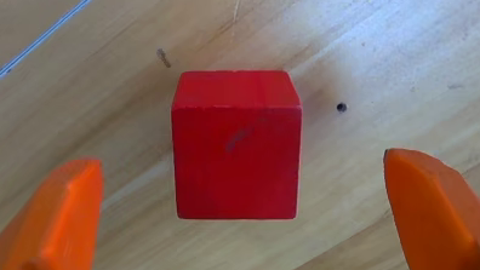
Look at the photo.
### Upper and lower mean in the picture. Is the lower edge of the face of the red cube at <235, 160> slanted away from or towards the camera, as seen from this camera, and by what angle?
25° away

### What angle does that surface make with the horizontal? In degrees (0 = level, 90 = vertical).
1°

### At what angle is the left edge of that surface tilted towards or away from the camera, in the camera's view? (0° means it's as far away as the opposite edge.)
3° towards

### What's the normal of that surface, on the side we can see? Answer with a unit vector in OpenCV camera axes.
(0.05, 0.38, -0.92)

